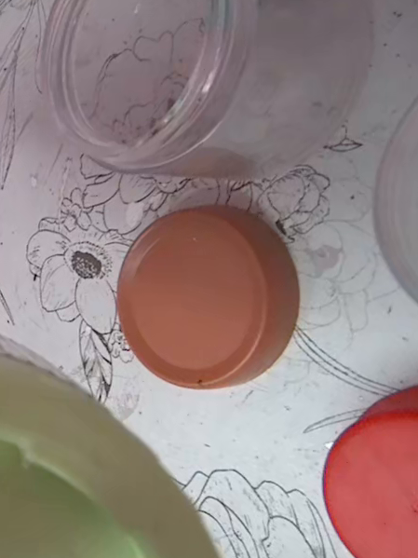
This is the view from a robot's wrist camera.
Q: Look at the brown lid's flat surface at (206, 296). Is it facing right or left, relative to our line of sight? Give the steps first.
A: Normal (right, down, forward): [-0.48, 0.05, -0.87]
Result: left
